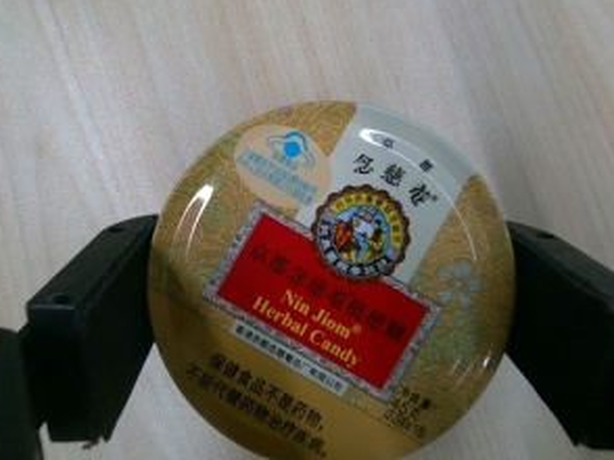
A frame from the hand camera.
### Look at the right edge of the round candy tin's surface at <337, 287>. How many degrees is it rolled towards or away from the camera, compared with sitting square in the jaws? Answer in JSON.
{"direction": "towards", "degrees": 1}

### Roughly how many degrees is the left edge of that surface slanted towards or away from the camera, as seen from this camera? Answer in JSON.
{"direction": "towards", "degrees": 6}

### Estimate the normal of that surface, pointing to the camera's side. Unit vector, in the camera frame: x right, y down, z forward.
[0.05, 0.05, -1.00]

